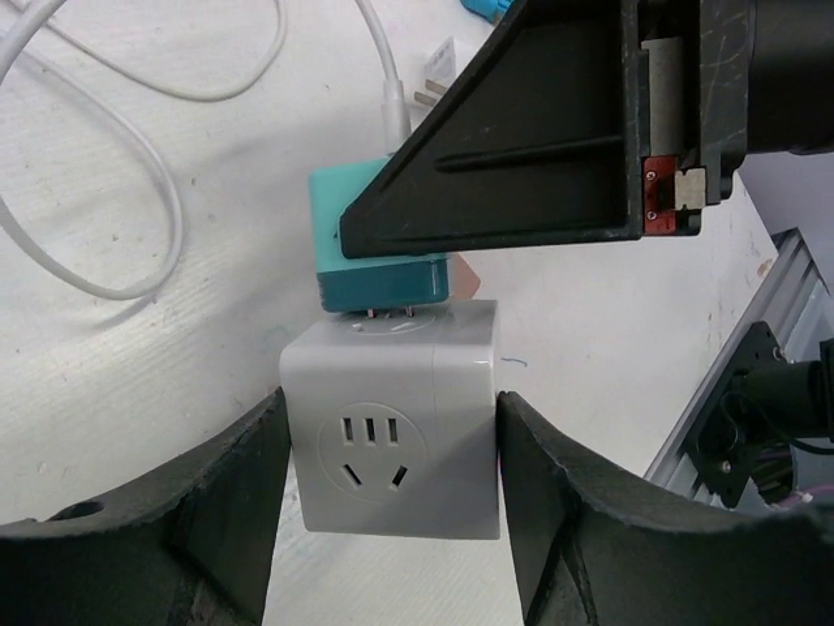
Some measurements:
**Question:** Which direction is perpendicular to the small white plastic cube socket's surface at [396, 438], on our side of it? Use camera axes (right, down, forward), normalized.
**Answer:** [-0.17, 0.13, -0.98]

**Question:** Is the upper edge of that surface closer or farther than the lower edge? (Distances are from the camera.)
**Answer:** closer

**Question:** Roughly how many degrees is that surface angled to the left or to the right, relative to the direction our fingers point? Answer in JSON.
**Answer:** {"direction": "left", "degrees": 13}

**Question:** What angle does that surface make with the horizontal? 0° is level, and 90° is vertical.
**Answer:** 47 deg

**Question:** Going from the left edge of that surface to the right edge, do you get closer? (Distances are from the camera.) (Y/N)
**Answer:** Y

